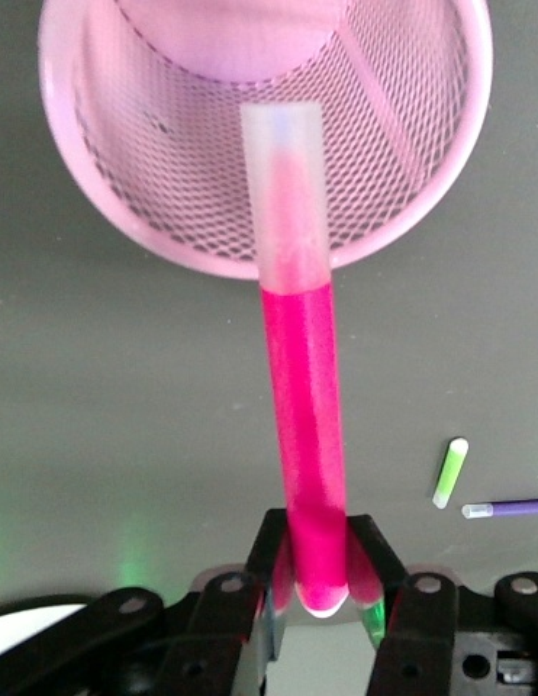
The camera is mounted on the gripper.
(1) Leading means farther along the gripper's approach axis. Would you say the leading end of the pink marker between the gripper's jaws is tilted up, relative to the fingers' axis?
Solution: Nope.
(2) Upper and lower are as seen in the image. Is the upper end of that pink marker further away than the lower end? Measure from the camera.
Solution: Nope.
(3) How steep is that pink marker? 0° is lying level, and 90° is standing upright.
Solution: 29°.
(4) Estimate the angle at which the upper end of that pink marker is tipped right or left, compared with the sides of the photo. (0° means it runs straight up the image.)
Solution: Left by 5°.
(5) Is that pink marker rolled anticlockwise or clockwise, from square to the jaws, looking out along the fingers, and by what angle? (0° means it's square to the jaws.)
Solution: Anticlockwise by 1°.
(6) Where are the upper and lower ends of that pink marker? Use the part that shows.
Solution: (280, 103) and (326, 616)
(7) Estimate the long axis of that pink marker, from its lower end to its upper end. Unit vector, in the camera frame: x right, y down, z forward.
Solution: [-0.10, -0.92, -0.39]
